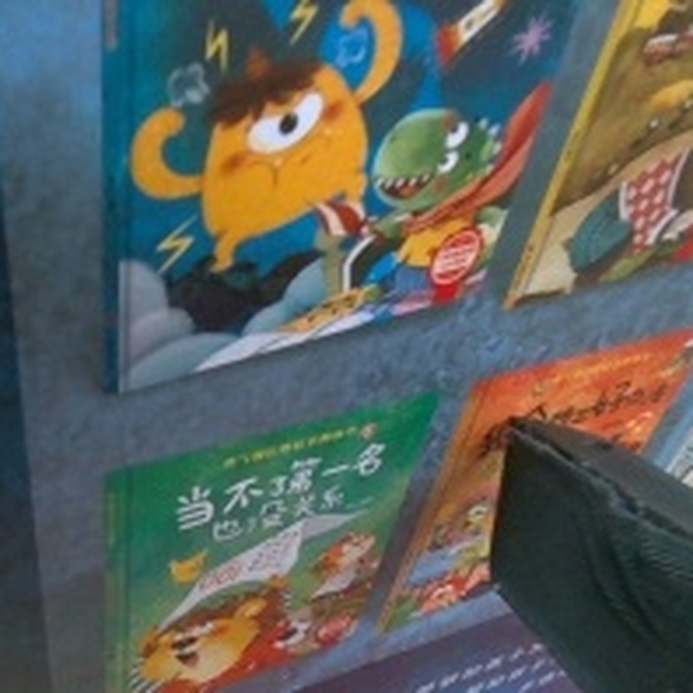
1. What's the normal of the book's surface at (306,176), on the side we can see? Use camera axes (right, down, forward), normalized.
[0.52, 0.51, -0.68]
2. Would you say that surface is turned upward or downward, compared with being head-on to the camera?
Downward.
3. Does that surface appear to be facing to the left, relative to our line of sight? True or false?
False.
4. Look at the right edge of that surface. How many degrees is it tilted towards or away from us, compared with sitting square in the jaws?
19 degrees away from us.
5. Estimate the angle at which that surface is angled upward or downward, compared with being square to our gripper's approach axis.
20 degrees downward.
